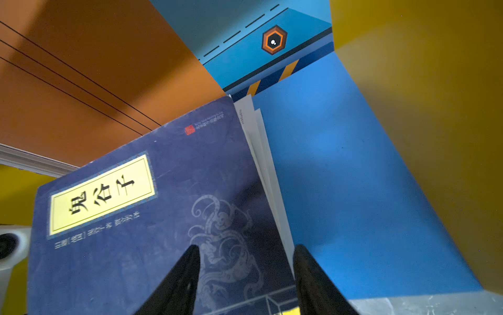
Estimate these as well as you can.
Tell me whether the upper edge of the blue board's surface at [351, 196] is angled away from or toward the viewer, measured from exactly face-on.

away

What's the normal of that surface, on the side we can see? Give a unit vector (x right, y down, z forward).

x=-0.47, y=-0.37, z=-0.80

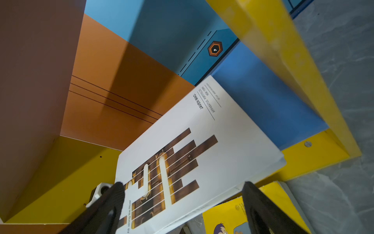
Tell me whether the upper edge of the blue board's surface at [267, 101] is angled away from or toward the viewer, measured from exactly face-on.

away

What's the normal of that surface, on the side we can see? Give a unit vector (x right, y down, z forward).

x=-0.79, y=-0.34, z=-0.52

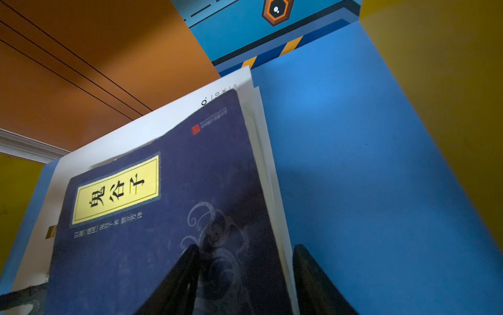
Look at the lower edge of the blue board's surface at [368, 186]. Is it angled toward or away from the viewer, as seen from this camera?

toward

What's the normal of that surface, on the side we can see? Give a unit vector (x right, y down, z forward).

x=-0.37, y=-0.34, z=-0.87

